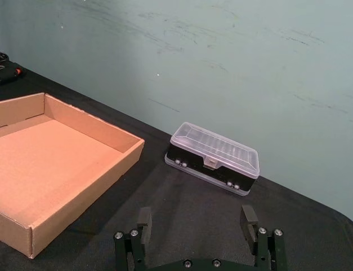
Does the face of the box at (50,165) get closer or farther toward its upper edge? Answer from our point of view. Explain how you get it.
Normal (right, down, forward): [0.31, -0.84, -0.44]
Result: farther
